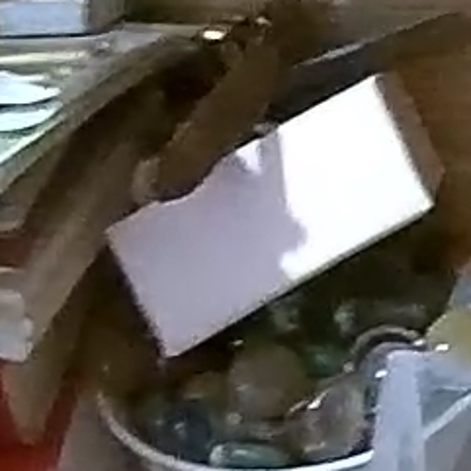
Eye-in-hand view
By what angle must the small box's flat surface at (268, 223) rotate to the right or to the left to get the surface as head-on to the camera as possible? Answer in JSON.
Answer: {"turn": "right", "degrees": 10}
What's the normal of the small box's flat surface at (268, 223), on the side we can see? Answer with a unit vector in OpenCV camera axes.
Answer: x=-0.19, y=0.18, z=-0.96
